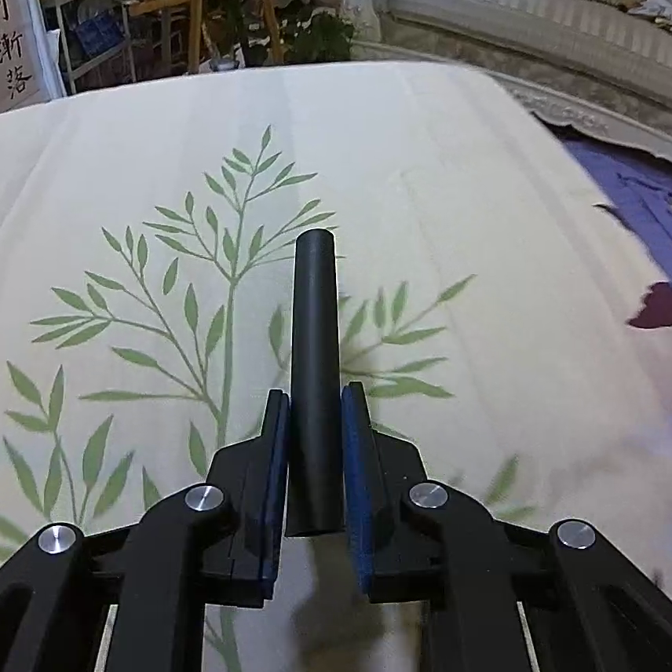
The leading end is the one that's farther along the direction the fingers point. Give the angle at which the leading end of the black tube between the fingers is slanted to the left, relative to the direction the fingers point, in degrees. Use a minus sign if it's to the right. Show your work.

Ends: upper x=313, y=229; lower x=316, y=535
Axis, lower to upper (right, down, forward): (-0.04, -0.82, 0.57)
Fingers: (-0.05, -0.36, 0.93)
Result: 0

